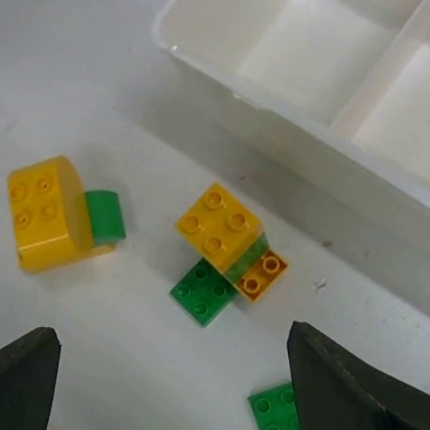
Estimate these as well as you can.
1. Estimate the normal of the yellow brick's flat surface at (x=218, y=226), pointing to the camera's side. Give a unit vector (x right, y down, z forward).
x=-0.14, y=-0.19, z=-0.97
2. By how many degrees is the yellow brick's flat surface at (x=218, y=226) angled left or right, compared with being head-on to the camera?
8° left.
